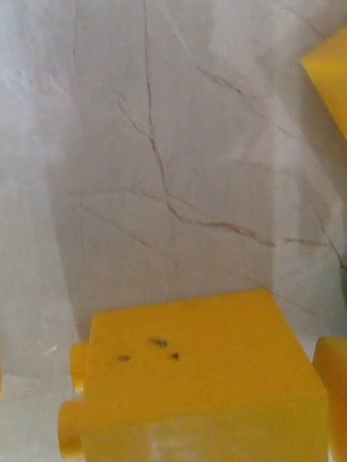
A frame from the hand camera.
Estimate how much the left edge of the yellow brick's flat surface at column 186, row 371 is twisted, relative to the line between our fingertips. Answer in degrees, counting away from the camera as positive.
6
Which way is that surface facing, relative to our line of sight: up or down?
Up.
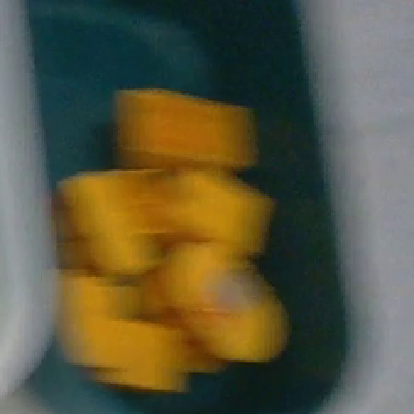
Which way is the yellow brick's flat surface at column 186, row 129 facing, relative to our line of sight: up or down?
Up.
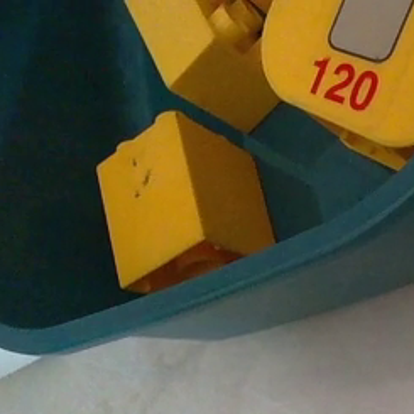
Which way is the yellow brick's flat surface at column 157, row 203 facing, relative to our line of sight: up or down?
Up.
